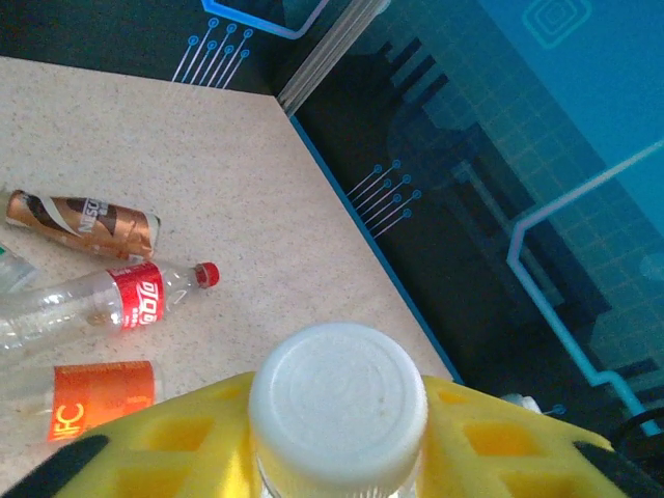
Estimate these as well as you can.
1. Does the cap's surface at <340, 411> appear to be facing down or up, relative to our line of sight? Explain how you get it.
Normal (right, down, forward): (0.02, -0.74, -0.67)
Result: Up
